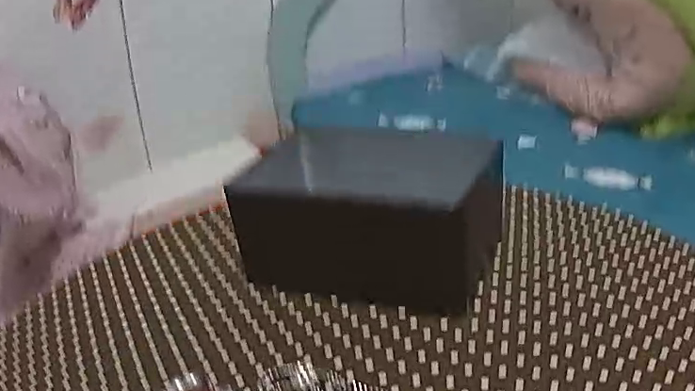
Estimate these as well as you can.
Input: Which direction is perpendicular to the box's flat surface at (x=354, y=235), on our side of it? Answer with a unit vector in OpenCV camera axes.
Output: [-0.44, 0.44, -0.78]
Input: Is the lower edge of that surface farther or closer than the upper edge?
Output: farther
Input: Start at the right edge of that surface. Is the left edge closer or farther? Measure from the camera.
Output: farther
